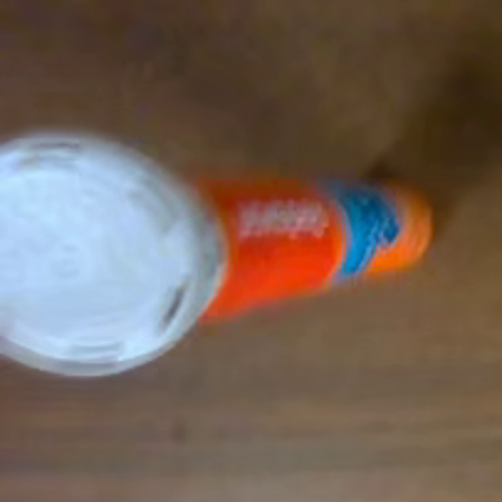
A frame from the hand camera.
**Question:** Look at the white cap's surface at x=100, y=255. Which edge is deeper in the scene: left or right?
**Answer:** The left edge.

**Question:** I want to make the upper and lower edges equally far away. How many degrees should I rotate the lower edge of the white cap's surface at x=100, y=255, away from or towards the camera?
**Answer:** Turn it towards the camera by 8°.

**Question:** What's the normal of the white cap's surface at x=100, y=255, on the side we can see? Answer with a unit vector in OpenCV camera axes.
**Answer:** [-0.41, 0.11, -0.91]

